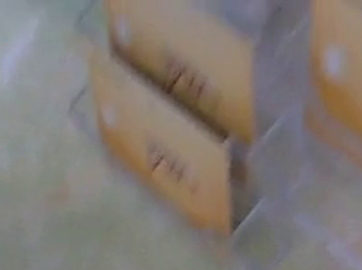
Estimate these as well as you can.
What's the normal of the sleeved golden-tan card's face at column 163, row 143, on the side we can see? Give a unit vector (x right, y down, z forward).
x=-0.83, y=0.31, z=-0.47
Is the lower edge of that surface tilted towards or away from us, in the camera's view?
away from us
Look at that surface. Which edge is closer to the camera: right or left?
the right edge
